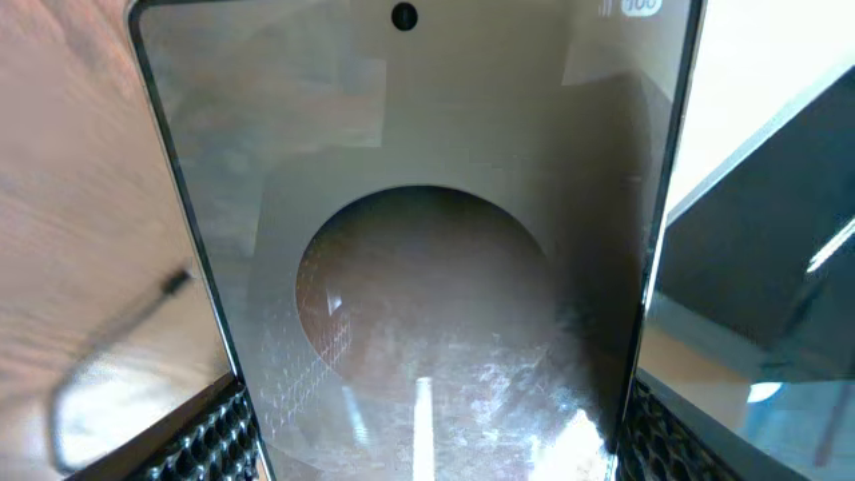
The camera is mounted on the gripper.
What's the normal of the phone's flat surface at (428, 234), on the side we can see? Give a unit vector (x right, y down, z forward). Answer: [-0.06, 0.41, -0.91]
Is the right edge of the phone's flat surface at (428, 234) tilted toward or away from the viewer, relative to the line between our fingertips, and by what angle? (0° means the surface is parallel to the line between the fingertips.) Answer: Toward by 3°
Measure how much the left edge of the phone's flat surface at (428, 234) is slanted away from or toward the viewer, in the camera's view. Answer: Away by 4°
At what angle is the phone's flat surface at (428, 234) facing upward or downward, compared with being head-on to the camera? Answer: Down by 23°
